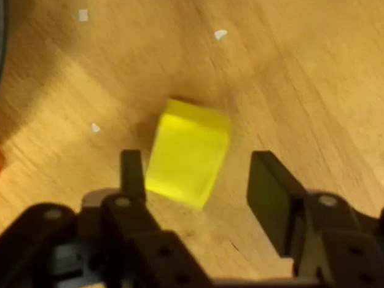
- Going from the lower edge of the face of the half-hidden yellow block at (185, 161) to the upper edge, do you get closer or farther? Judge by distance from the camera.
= closer
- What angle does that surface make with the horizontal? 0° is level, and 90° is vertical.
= 12 degrees
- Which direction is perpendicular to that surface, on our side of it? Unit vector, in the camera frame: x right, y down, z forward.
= [-0.05, 0.34, -0.94]
